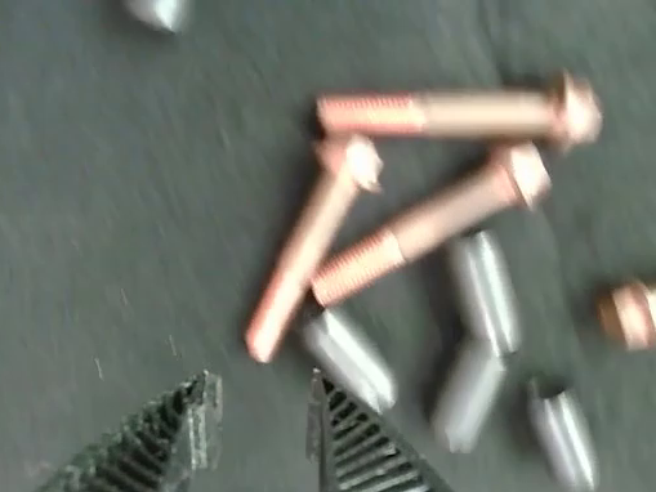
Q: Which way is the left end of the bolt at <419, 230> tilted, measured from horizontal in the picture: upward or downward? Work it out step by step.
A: Ends: left <313, 295>; right <541, 156>
Result: Downward
